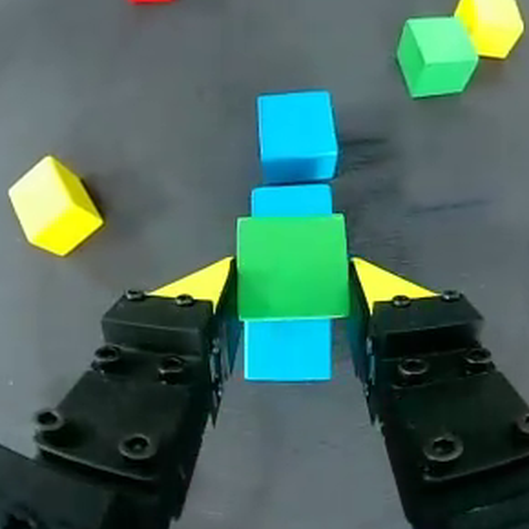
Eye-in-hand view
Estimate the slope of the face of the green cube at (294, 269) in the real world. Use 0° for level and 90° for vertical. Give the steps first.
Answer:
Normal (right, down, forward): [-0.08, -0.18, -0.98]
Up: [-0.10, -0.12, -0.99]
Result: 3°.
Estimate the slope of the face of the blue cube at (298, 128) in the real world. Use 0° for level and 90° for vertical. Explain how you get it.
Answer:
Normal (right, down, forward): [-0.11, -0.06, -0.99]
Up: [-0.10, -0.12, -0.99]
Result: 4°.
